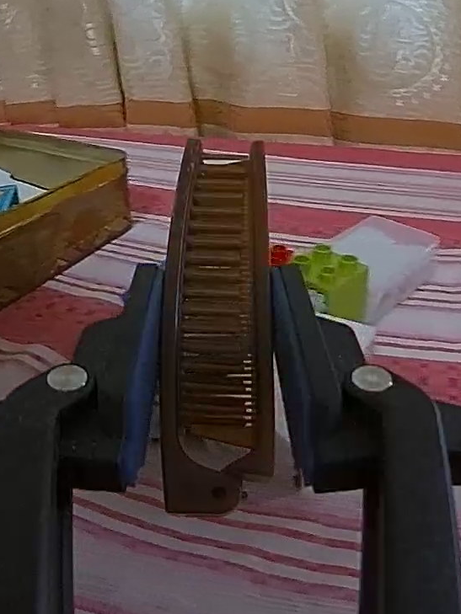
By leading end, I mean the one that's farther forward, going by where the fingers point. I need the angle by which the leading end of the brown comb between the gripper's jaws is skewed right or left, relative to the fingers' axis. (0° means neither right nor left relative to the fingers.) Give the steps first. Ends: upper (225,141); lower (213,514)
Axis, lower to upper (right, down, forward): x=0.01, y=-0.88, z=0.48
Fingers: x=-0.03, y=-0.54, z=0.84
Result: 2° right
